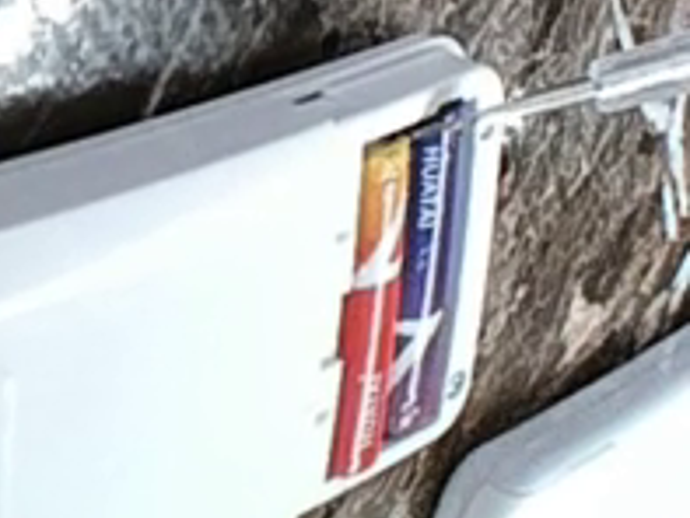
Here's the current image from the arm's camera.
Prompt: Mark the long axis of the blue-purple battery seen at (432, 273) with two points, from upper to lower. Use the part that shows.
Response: (446, 106) and (407, 440)

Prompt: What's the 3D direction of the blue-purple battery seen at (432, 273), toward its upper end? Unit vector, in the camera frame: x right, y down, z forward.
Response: [0.05, -0.91, -0.40]

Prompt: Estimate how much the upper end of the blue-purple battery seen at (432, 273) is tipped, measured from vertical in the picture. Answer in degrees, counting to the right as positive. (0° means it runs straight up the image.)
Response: 7

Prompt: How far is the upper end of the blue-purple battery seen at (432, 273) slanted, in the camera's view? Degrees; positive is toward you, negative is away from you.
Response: 25

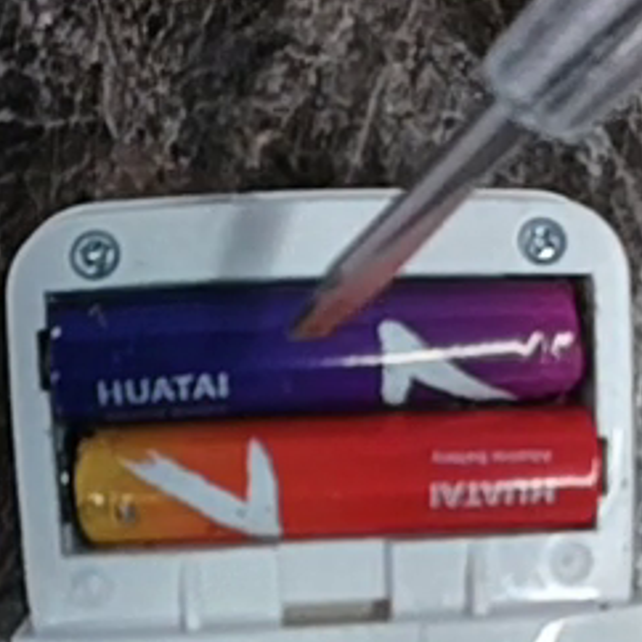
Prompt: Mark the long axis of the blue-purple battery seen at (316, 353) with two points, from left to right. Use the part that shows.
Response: (48, 365) and (584, 351)

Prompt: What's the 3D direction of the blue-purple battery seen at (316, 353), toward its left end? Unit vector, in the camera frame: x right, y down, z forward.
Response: [-1.00, 0.02, -0.05]

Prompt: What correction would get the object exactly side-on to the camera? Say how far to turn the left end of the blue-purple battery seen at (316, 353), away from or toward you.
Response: Turn it 2° away from me

